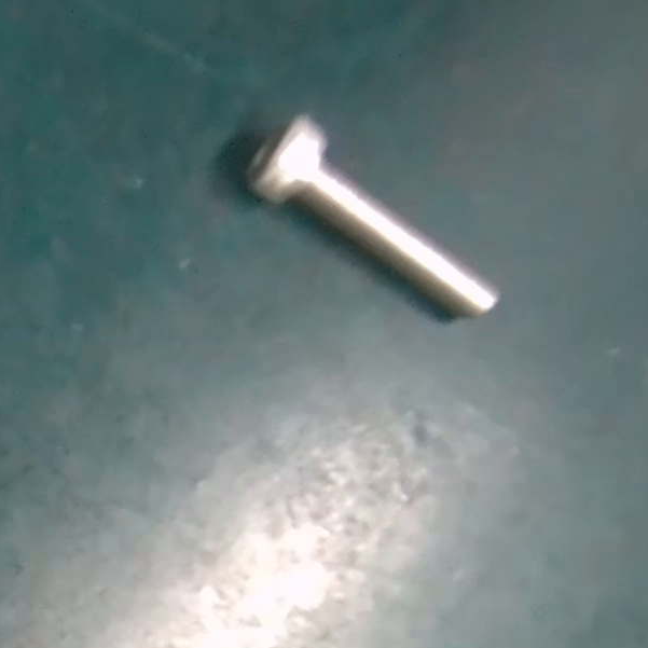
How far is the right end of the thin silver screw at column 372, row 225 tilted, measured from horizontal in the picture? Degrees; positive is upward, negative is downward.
-37
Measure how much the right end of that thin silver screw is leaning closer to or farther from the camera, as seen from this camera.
18 deg farther from the camera
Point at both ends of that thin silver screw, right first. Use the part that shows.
column 486, row 311 and column 263, row 144
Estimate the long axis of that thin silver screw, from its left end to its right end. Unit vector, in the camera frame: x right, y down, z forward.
x=0.74, y=0.59, z=0.33
